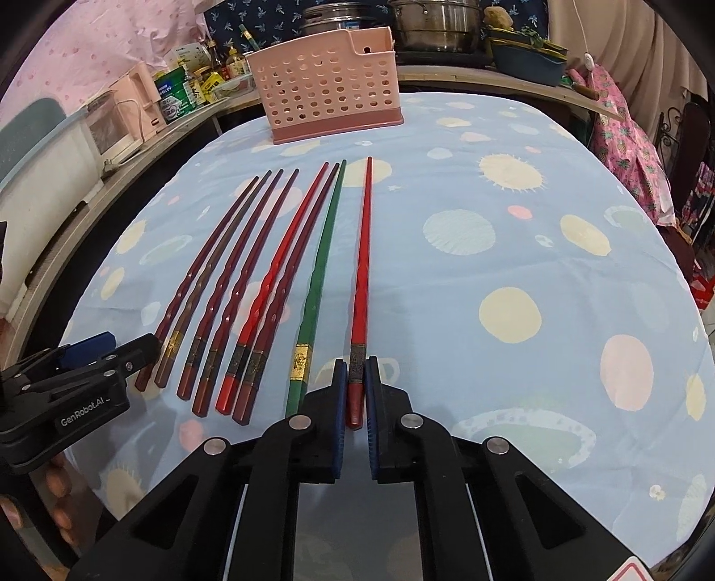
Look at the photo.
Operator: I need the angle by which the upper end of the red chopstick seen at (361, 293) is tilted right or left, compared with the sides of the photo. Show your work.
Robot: Ends: upper (369, 157); lower (353, 429)
Result: Right by 4 deg
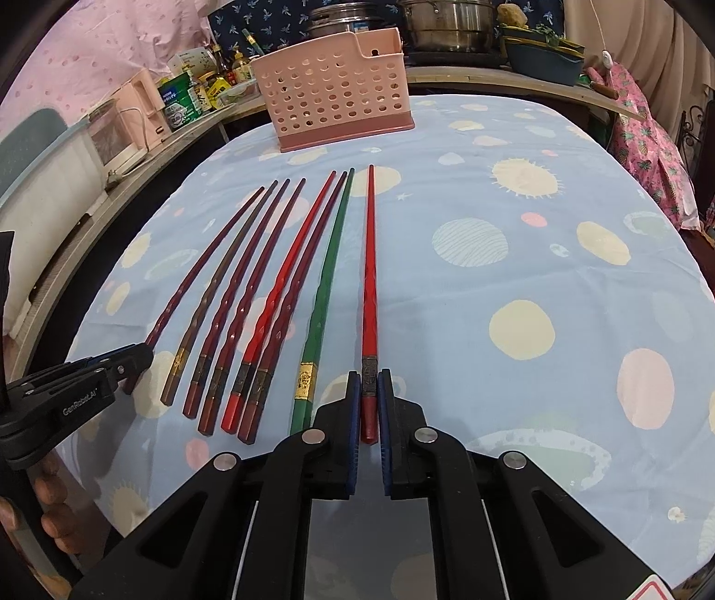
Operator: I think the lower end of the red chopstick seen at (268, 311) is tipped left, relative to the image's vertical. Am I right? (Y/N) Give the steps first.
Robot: Ends: lower (227, 432); upper (321, 195)
Result: Y
